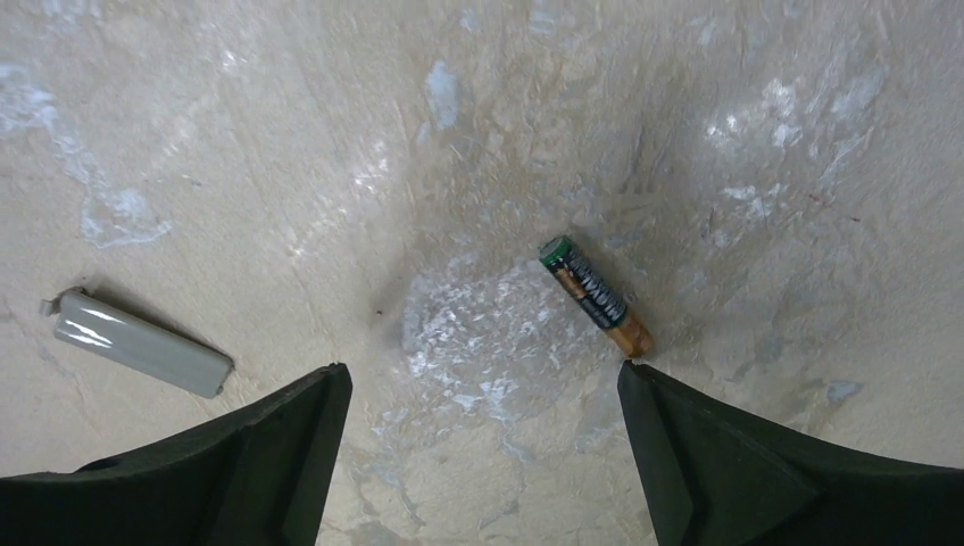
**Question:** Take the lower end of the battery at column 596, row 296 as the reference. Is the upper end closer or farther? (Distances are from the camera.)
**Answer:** closer

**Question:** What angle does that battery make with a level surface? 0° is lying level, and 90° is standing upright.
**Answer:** 4°

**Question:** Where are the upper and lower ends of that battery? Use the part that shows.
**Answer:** column 547, row 241 and column 646, row 353

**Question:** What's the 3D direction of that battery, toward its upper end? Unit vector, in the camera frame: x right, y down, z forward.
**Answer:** x=-0.66, y=-0.66, z=-0.35

